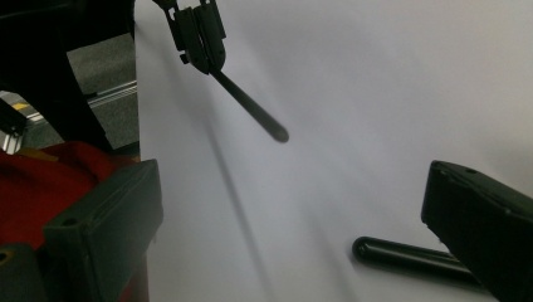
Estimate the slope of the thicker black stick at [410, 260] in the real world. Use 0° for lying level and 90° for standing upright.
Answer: 1 deg
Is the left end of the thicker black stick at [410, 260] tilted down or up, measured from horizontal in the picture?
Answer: up
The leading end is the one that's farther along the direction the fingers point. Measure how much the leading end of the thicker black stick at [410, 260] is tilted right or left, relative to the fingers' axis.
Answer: 73 deg left
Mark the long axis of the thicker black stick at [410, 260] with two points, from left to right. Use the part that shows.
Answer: [352, 248] and [482, 274]
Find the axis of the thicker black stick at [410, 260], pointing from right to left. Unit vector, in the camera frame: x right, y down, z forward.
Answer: (-0.96, -0.13, 0.26)
